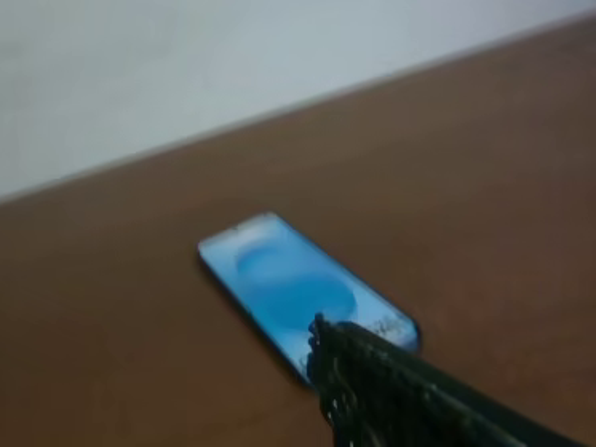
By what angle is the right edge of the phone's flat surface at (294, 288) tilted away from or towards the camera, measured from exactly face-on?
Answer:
10° towards the camera
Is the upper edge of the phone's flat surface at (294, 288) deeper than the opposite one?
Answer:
yes
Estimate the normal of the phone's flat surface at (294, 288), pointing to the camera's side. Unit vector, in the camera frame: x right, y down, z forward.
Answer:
(-0.14, -0.79, -0.60)
